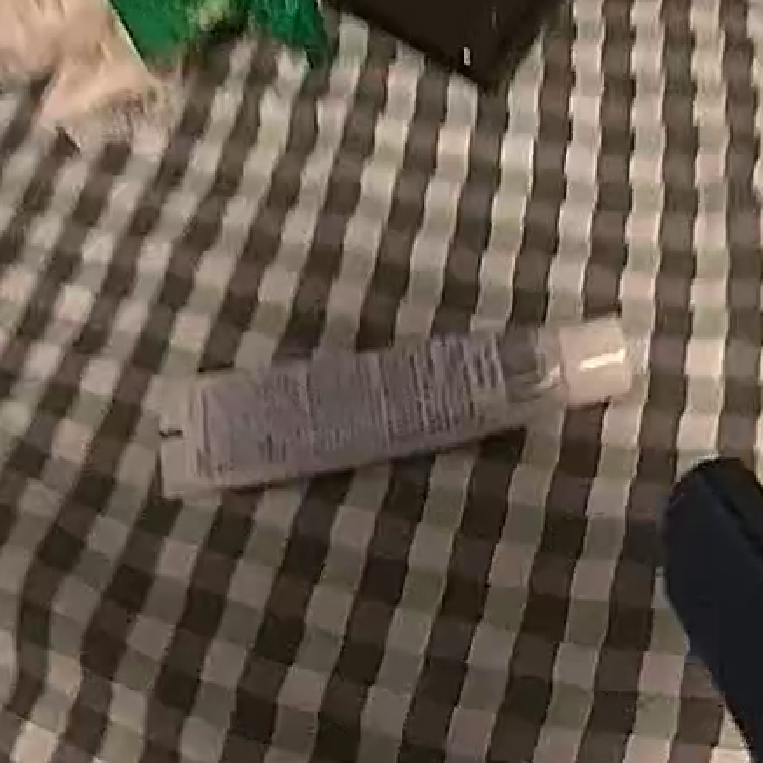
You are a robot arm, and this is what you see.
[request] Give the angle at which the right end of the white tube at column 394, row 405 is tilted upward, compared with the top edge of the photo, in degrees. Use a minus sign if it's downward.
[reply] 11
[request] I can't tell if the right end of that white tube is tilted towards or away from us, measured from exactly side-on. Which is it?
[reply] Towards us.
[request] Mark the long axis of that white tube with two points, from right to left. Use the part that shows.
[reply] column 630, row 353 and column 155, row 449
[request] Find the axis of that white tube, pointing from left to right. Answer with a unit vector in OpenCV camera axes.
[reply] (0.97, -0.20, -0.17)
